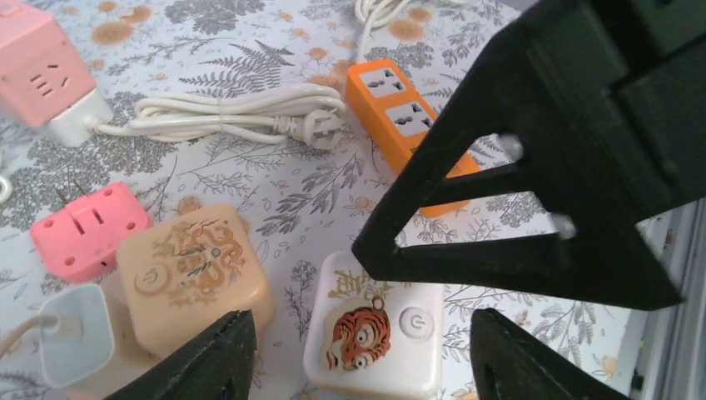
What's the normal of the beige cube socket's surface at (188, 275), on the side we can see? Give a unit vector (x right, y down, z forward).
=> x=0.10, y=-0.53, z=-0.84
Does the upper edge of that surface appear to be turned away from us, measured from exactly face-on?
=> yes
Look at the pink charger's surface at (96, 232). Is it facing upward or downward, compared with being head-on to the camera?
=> up
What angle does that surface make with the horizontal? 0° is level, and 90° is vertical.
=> 1 degree
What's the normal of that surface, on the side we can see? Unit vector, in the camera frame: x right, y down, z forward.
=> x=0.09, y=-0.53, z=-0.85
